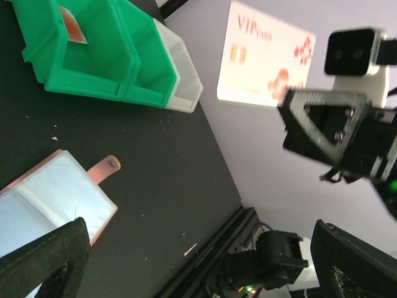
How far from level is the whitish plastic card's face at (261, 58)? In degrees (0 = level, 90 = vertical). 46 degrees.
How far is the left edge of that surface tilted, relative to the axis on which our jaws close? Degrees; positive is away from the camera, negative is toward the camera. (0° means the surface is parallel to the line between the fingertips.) -33
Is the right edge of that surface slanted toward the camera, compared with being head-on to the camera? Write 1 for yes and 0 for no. 0
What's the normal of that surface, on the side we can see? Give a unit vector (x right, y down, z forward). x=0.54, y=0.24, z=-0.81
